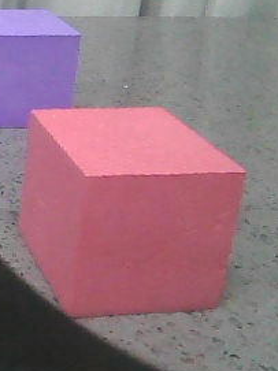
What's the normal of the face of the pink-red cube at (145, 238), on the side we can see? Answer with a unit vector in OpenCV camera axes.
[0.42, 0.47, -0.78]

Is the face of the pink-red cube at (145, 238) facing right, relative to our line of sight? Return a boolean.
true

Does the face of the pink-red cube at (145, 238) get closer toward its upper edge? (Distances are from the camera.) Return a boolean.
true

